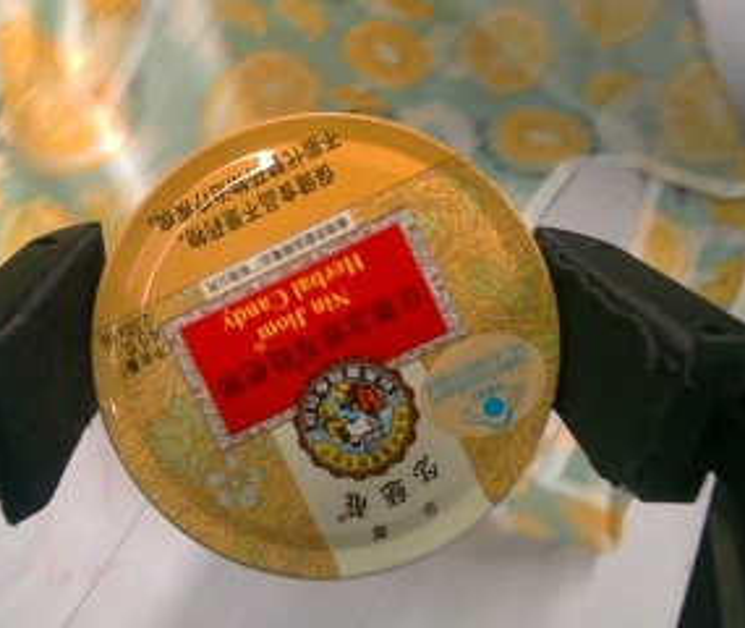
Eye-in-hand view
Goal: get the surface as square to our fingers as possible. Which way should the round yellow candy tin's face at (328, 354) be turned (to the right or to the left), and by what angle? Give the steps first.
Normal (right, down, forward): x=0.17, y=0.02, z=-0.99
Fingers: x=-0.16, y=-0.30, z=0.94
Result: 0 degrees
